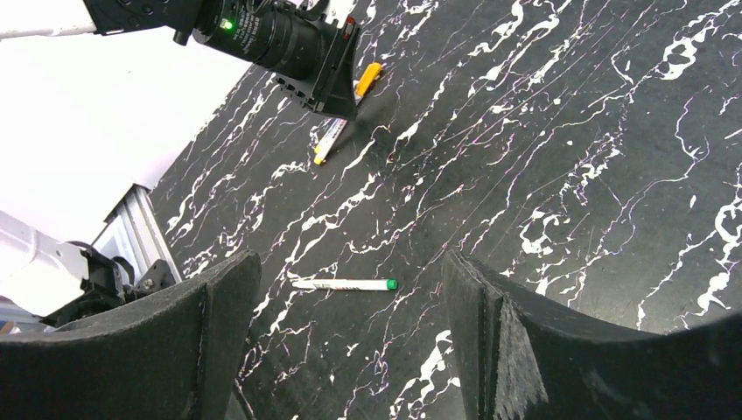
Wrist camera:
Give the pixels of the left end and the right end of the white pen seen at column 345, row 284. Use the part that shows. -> column 292, row 283 and column 397, row 285
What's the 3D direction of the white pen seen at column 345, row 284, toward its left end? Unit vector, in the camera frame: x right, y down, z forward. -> [-0.88, 0.08, 0.48]
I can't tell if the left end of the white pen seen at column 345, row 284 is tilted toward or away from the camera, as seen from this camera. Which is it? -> away
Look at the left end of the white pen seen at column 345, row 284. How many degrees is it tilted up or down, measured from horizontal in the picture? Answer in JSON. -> {"direction": "up", "degrees": 1}
